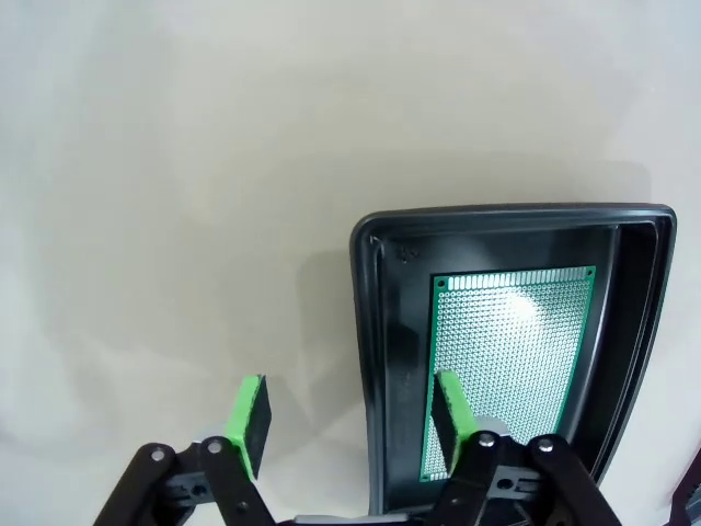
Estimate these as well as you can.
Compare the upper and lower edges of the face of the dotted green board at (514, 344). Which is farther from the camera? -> Lower
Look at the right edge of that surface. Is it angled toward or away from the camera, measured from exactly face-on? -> Away
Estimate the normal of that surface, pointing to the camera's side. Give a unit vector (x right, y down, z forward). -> [0.07, 0.31, -0.95]
